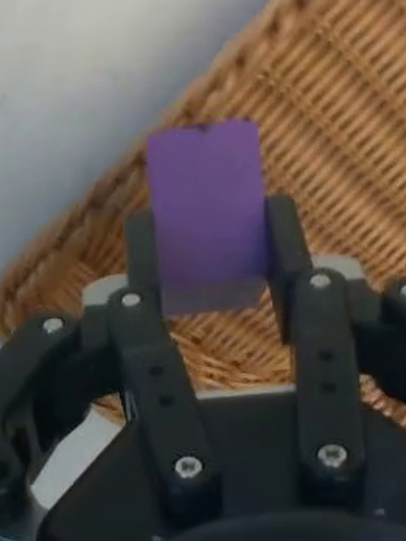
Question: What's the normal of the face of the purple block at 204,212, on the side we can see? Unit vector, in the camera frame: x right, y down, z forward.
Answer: [0.02, -0.15, -0.99]

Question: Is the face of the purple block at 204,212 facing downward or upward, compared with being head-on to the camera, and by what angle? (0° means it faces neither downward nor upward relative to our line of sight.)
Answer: up by 12 degrees

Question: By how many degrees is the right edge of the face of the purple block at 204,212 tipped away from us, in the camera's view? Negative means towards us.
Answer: 1

